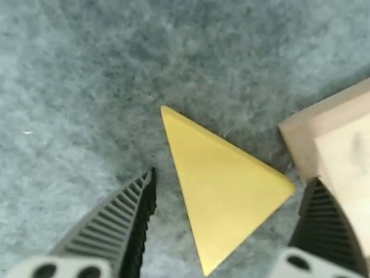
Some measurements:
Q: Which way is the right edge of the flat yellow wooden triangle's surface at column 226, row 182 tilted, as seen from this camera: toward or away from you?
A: away
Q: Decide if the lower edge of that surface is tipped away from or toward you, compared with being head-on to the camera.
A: away
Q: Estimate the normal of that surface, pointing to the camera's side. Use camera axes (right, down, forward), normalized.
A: (0.09, 0.29, -0.95)
